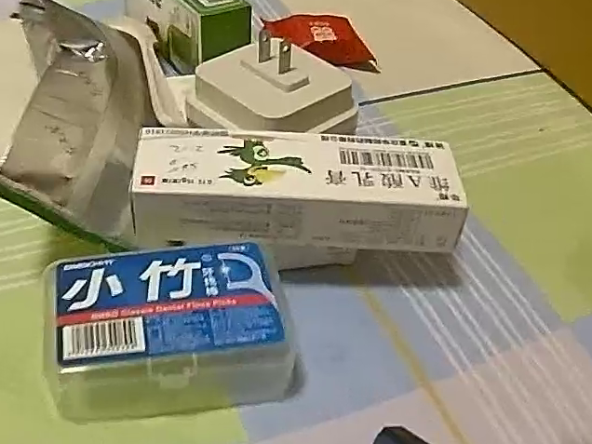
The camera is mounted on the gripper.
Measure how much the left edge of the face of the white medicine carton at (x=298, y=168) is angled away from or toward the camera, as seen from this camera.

9 deg toward

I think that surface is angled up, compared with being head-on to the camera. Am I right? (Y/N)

Y

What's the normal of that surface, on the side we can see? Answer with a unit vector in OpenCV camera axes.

[0.10, -0.70, -0.71]

